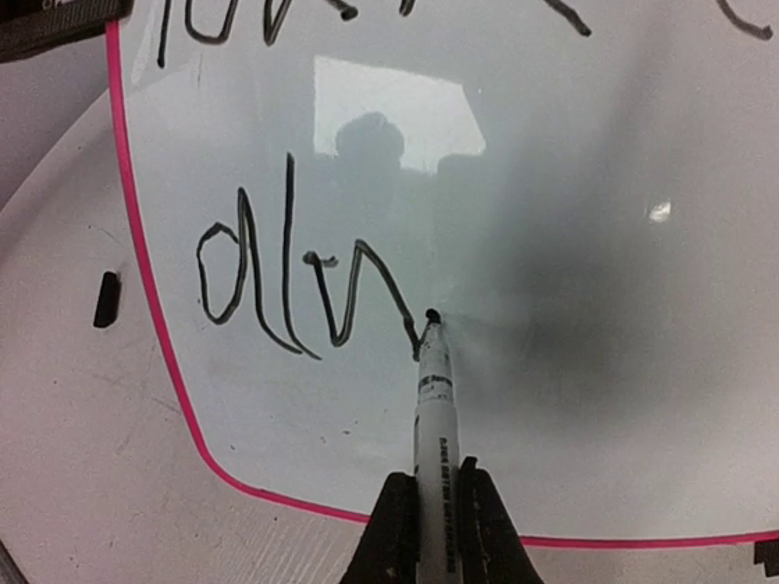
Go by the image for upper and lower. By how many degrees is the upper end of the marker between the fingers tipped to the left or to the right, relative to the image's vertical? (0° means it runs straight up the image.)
Left by 2 degrees

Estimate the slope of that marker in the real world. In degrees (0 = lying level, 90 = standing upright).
31 degrees

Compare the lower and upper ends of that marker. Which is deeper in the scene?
Upper

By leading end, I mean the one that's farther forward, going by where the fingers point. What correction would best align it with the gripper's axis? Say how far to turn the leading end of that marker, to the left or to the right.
Turn it right by 1 degree

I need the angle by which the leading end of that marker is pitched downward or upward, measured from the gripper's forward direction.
Up by 2 degrees

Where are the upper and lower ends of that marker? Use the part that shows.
[432, 310] and [441, 583]

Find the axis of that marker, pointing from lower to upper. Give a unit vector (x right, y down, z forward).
[0.06, -0.54, 0.84]

